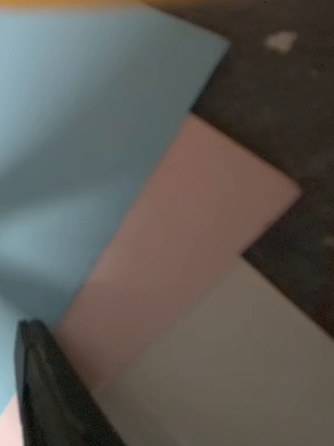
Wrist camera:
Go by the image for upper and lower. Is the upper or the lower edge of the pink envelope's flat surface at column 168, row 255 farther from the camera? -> lower
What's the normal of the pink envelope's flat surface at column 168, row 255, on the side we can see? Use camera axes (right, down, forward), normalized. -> x=-0.26, y=0.35, z=-0.90
